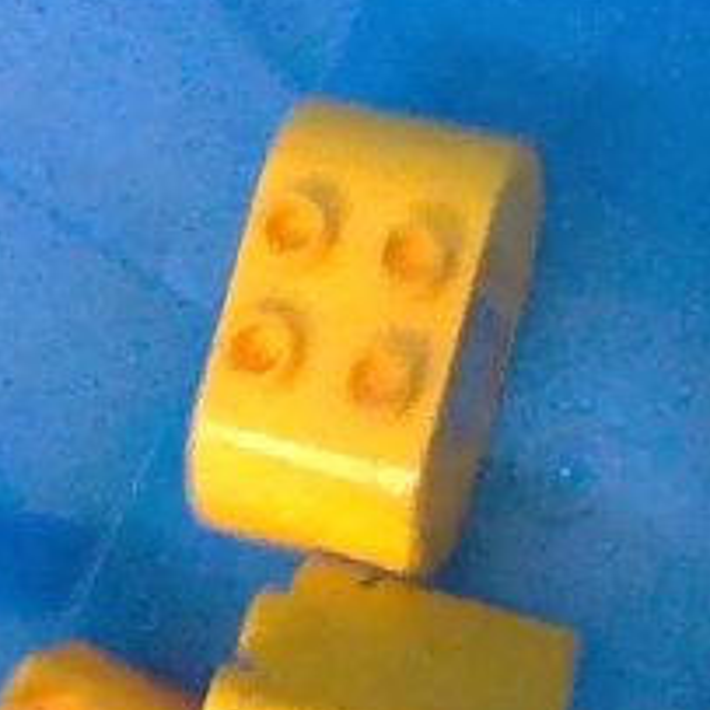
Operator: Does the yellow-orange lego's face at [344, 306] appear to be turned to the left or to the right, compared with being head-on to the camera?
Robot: left
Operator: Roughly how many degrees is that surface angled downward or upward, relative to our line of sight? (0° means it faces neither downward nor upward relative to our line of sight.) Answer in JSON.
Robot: {"direction": "up", "degrees": 17}
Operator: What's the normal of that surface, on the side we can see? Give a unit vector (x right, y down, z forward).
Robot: (-0.20, -0.26, -0.94)
